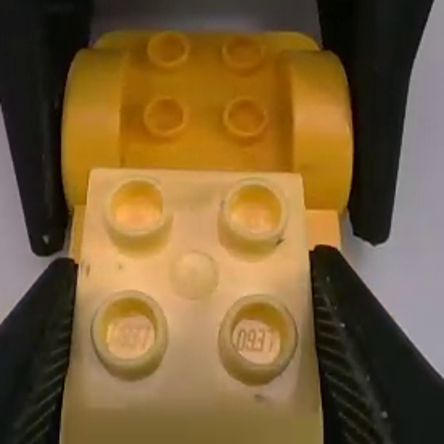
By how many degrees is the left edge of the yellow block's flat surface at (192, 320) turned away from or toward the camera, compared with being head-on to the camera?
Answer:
0°
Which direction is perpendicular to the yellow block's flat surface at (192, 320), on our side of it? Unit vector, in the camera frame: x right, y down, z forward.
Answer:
x=0.04, y=-0.27, z=-0.96
